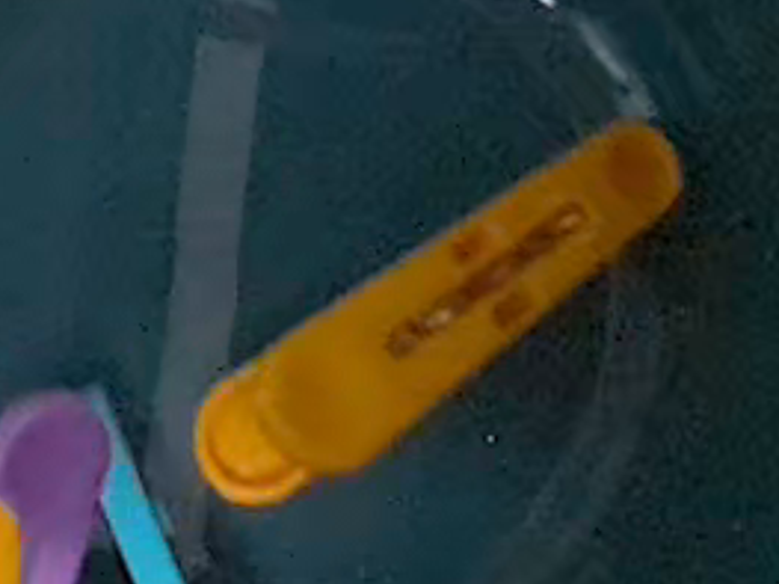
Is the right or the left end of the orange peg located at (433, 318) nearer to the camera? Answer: Left.
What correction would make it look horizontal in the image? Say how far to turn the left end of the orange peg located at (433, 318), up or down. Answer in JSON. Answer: {"turn": "up", "degrees": 36}
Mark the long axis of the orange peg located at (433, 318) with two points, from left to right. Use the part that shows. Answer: (209, 483) and (670, 144)
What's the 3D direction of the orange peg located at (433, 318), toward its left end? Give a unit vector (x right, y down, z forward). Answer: x=-0.79, y=0.56, z=-0.24
